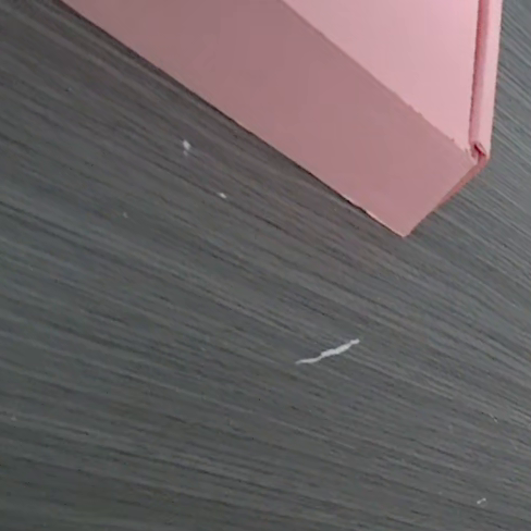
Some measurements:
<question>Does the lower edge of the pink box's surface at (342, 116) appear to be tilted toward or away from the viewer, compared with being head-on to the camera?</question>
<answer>Away.</answer>
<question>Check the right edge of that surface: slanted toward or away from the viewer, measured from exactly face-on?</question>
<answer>Toward.</answer>
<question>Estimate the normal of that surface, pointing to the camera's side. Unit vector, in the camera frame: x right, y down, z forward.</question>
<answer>[-0.17, 0.74, -0.65]</answer>
